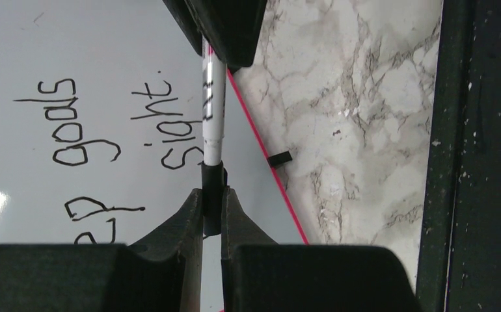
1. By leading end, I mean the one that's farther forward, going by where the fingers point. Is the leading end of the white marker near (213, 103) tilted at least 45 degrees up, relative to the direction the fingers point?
yes
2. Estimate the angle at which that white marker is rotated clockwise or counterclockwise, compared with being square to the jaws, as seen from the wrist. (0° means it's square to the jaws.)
clockwise by 1 degree
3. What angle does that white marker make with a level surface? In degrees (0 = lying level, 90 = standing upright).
26 degrees
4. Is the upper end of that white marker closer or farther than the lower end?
closer
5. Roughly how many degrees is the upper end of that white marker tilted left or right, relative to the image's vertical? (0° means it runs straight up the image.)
0 degrees
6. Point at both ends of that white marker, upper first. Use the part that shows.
(213, 37) and (213, 165)
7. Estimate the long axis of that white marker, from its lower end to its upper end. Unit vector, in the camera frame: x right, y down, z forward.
x=0.06, y=-0.91, z=-0.41
